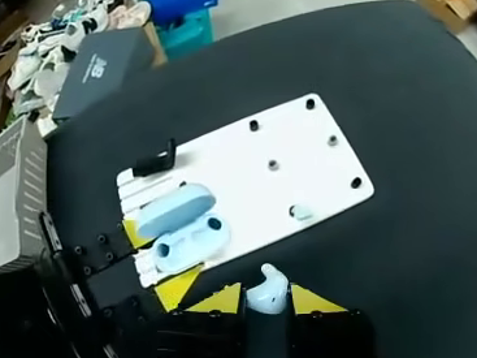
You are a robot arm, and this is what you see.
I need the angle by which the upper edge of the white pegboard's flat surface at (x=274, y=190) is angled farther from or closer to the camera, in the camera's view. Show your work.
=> Normal (right, down, forward): [-0.16, -0.35, -0.92]
Result: 18 degrees farther from the camera
